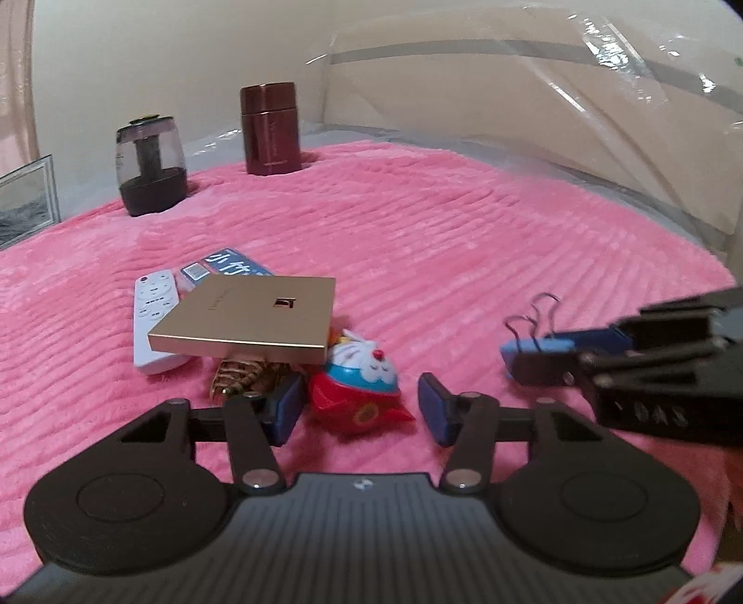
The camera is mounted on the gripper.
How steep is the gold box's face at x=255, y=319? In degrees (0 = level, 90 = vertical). 9°
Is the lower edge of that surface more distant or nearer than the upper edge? Nearer
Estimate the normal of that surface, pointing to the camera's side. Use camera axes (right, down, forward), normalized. x=0.07, y=-0.89, z=-0.46
